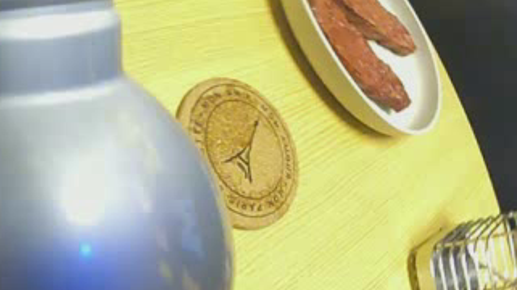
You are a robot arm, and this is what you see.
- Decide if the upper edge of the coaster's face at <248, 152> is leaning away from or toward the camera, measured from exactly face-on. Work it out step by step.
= Normal (right, down, forward): (0.61, -0.31, -0.73)
Result: Away from the camera.
